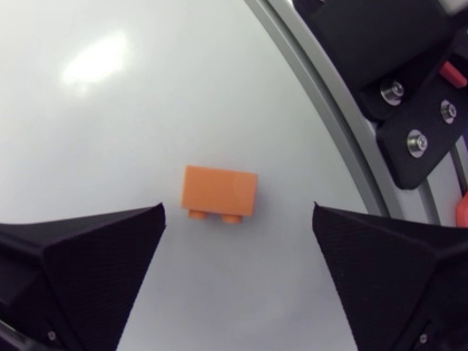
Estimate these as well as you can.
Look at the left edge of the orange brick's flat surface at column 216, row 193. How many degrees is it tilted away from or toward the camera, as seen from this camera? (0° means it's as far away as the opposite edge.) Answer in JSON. {"direction": "toward", "degrees": 2}
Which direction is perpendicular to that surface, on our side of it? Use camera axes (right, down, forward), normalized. x=0.10, y=0.01, z=-1.00
